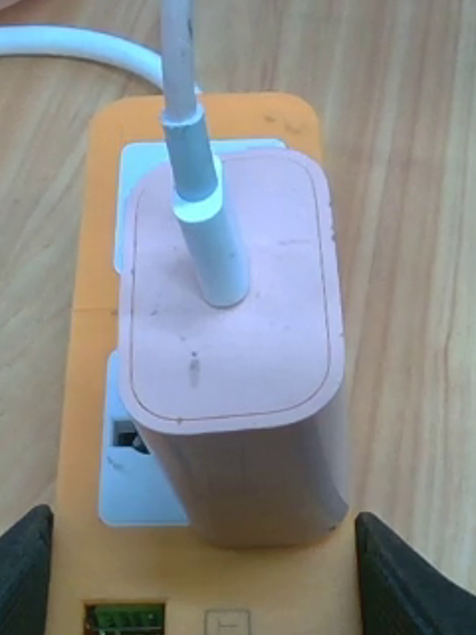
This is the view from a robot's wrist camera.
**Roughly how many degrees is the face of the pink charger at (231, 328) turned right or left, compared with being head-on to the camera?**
left by 7 deg

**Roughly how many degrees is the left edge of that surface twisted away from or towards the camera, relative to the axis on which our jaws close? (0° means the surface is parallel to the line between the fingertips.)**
away by 7 deg

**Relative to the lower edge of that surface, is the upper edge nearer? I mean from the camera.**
nope

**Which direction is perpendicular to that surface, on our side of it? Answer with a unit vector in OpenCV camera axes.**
(-0.10, -0.47, -0.87)

